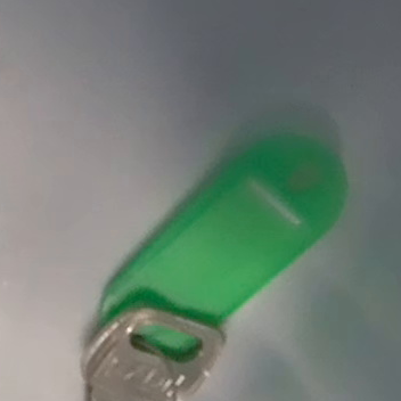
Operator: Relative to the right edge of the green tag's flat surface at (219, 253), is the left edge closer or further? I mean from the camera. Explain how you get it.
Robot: Normal (right, down, forward): x=0.30, y=0.49, z=-0.82
Result: closer
